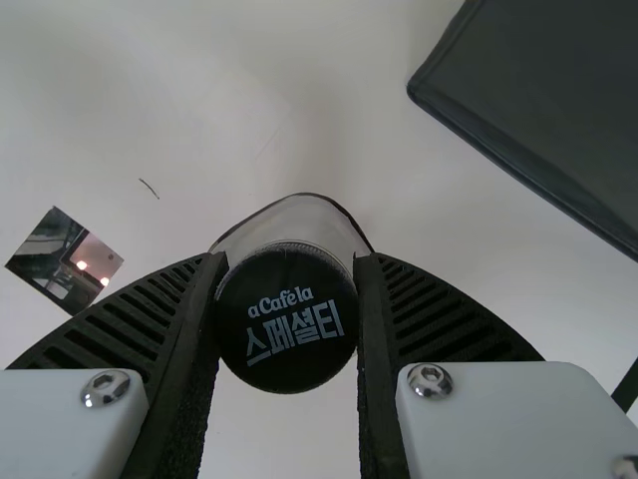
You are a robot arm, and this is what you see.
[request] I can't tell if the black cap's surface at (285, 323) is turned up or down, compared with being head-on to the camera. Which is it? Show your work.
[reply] Normal (right, down, forward): [-0.05, 0.15, -0.99]
Result: down
